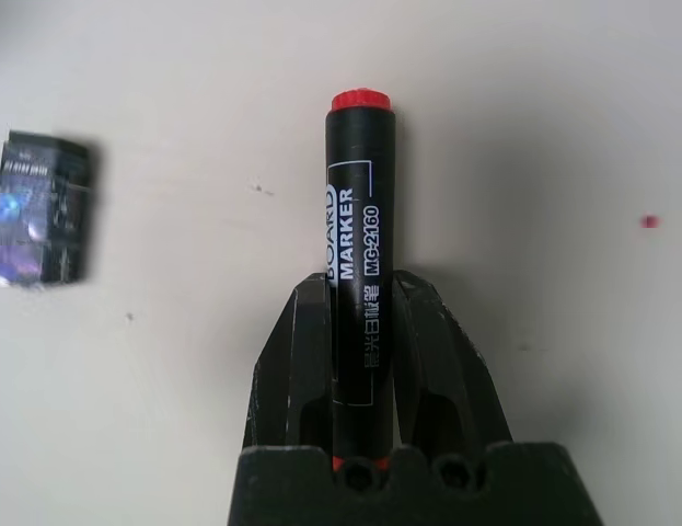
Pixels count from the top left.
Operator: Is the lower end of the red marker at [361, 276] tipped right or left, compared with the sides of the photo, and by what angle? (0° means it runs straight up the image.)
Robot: 0°
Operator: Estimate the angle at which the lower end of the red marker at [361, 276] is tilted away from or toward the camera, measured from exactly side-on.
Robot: 6° away from the camera
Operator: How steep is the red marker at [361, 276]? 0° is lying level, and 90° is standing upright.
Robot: 2°
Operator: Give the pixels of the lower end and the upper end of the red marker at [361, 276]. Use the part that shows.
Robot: [362, 469] and [359, 89]
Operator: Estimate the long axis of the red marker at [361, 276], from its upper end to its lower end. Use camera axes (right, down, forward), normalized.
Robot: [0.01, 1.00, 0.05]
